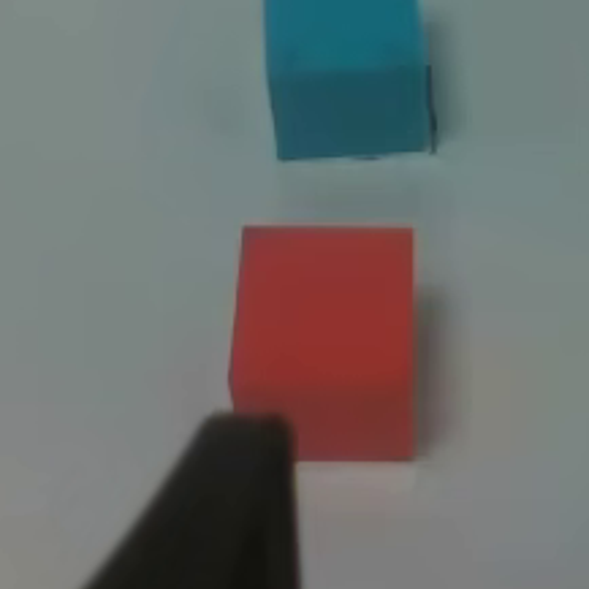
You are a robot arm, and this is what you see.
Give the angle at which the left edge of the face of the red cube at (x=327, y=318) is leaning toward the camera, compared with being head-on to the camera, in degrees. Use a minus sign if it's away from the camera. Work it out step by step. Normal (right, down, forward): [-0.06, -0.46, -0.89]
Result: -3
